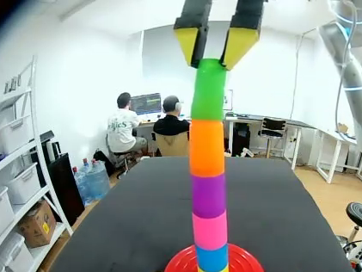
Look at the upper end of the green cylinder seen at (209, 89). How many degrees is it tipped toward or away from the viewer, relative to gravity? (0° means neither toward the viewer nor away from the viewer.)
toward by 2°
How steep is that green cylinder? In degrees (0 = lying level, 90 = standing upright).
87°
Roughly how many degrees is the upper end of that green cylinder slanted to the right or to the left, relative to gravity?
right by 3°
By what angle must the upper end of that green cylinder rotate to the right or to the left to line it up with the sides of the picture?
turn it left by 5°
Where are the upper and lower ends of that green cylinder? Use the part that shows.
(212, 59) and (207, 119)
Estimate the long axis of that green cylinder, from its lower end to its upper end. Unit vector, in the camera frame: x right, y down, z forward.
x=-0.02, y=-0.97, z=-0.23
